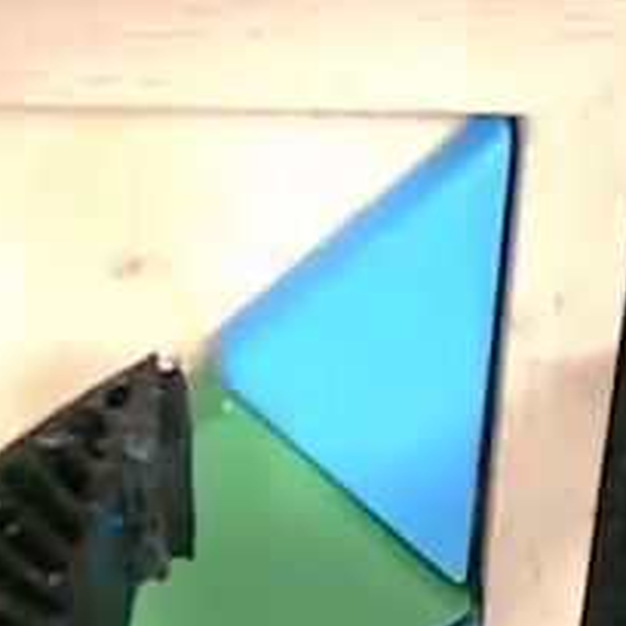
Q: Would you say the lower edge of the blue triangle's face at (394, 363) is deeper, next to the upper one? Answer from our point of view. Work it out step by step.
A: Normal (right, down, forward): [0.05, 0.50, -0.86]
Result: Yes
